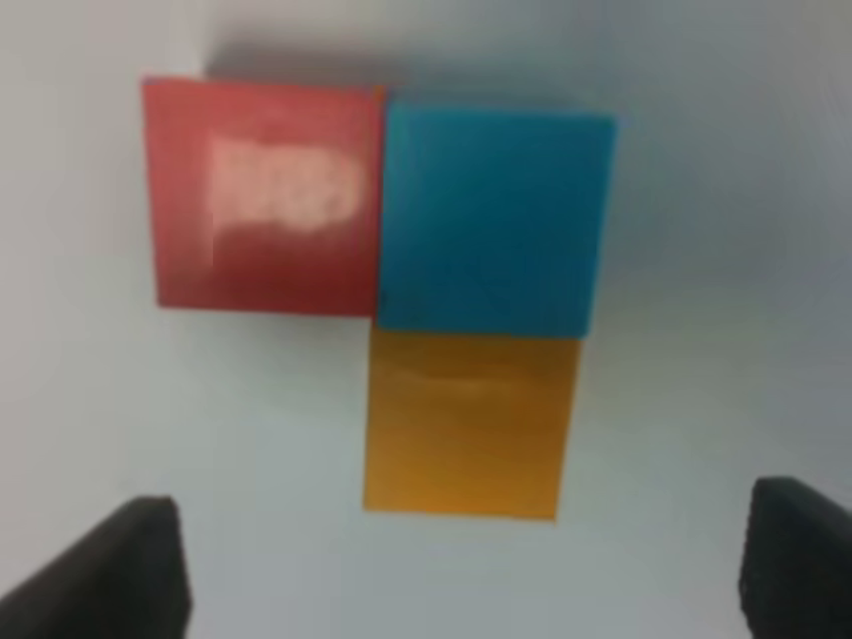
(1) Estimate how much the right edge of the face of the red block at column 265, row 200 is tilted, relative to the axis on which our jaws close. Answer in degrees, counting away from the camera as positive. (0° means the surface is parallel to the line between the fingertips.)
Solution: -1
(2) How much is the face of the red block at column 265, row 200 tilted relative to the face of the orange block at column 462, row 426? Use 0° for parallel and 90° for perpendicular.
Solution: 2 degrees
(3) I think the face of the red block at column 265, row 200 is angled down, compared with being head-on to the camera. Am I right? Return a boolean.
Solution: true
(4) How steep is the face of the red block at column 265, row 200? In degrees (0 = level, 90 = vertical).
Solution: 2 degrees
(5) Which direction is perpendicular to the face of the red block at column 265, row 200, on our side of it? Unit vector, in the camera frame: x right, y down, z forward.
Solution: x=-0.01, y=0.28, z=-0.96
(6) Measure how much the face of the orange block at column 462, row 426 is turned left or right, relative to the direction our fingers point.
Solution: left by 1 degree
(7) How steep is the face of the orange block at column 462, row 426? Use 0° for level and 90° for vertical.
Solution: 0 degrees
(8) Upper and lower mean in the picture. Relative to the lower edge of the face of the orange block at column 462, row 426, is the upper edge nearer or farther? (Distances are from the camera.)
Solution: nearer
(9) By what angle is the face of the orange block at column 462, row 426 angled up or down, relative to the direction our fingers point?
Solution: up by 4 degrees
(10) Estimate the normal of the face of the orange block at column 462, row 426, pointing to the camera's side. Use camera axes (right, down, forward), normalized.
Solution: x=-0.01, y=0.31, z=-0.95
